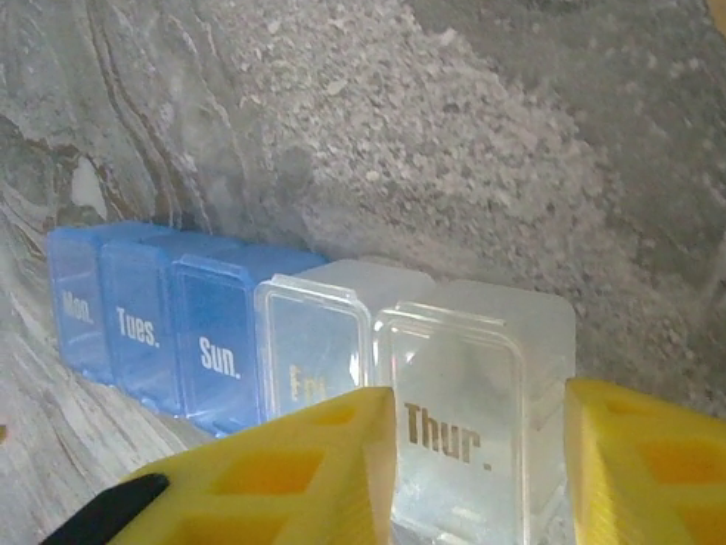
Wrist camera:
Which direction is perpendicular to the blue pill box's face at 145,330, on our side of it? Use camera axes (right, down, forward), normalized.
(-0.65, 0.19, -0.74)
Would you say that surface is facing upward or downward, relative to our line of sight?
Downward.
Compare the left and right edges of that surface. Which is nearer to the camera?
The right edge.
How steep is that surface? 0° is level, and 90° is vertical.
4 degrees.
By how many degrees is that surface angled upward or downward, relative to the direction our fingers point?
Upward by 21 degrees.
